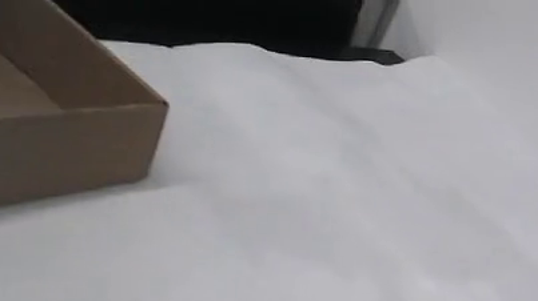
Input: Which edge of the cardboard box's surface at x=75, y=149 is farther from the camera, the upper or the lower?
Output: the lower edge
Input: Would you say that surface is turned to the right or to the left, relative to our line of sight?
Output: to the right
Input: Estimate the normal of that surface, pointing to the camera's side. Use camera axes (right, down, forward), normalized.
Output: (0.66, 0.55, -0.51)
